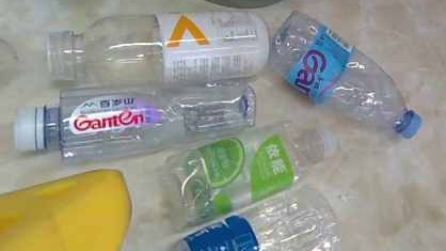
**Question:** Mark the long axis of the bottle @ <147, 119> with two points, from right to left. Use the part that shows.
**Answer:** <255, 104> and <14, 137>

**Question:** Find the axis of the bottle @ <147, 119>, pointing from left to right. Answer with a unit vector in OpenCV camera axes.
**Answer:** x=0.93, y=-0.13, z=0.33

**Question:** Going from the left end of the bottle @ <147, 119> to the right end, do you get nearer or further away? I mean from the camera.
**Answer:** further away

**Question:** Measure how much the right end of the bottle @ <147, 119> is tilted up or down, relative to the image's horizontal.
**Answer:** 8° up

